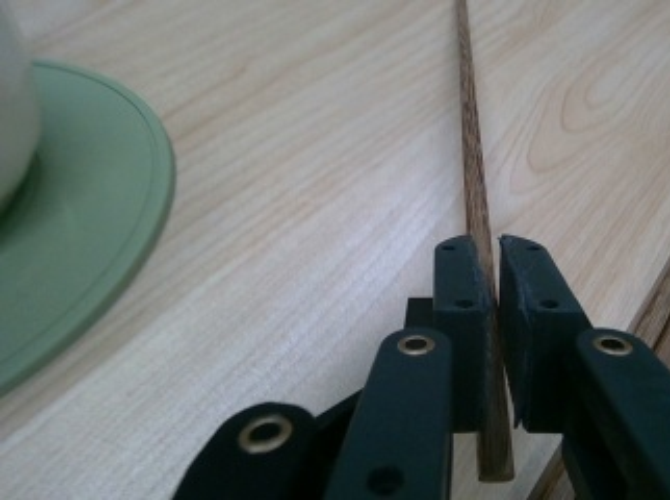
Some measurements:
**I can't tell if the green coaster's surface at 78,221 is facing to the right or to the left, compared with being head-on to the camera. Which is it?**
Left

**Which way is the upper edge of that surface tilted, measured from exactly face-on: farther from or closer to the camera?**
Farther

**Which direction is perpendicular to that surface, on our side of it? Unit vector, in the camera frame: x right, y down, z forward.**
x=-0.09, y=-0.57, z=-0.81

